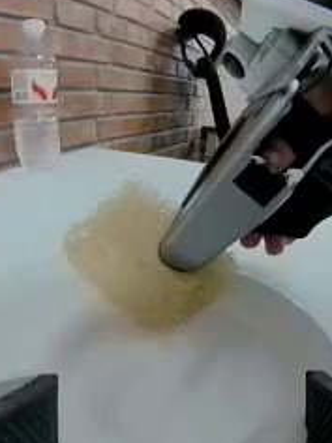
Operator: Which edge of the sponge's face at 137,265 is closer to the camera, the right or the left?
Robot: The left edge.
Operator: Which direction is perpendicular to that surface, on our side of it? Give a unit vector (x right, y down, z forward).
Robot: (0.24, -0.17, -0.96)
